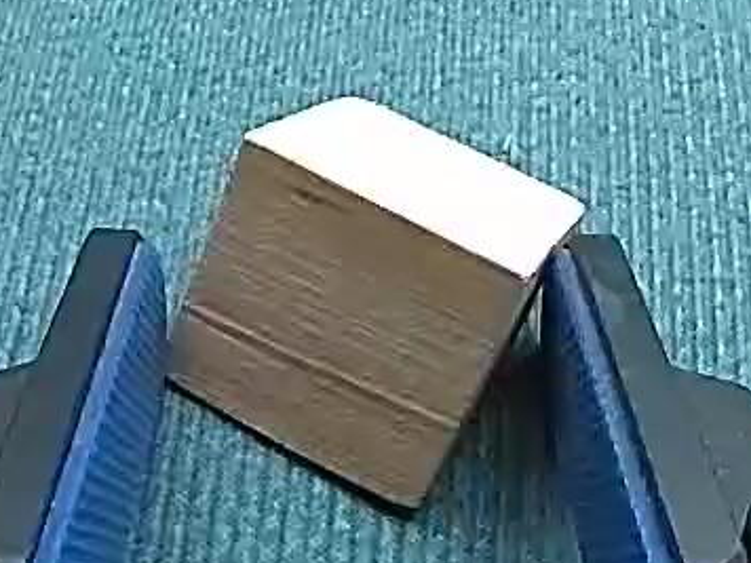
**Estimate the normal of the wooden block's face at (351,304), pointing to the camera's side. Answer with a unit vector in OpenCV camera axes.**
x=-0.36, y=0.27, z=-0.90

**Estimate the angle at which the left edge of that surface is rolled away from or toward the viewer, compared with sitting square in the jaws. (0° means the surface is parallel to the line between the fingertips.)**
away from the viewer by 23°

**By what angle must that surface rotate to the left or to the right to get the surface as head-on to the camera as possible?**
turn it to the right by 23°

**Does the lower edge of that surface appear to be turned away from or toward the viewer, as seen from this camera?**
away from the viewer

